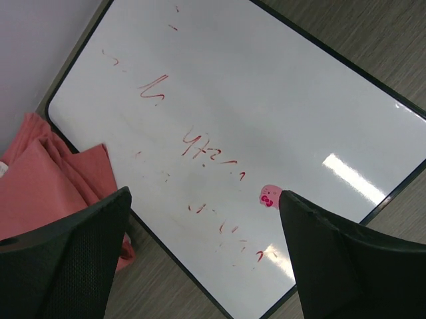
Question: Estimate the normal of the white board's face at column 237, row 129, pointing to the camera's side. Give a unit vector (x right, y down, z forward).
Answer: [-0.31, -0.01, -0.95]

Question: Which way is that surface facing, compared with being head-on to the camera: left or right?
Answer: Left

